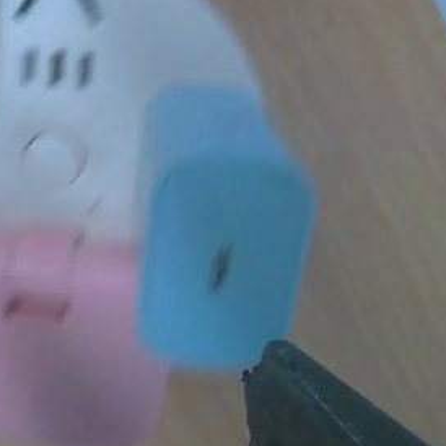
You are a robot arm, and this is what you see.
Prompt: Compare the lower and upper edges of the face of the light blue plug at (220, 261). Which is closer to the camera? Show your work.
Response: Normal (right, down, forward): (0.16, 0.47, -0.87)
Result: upper

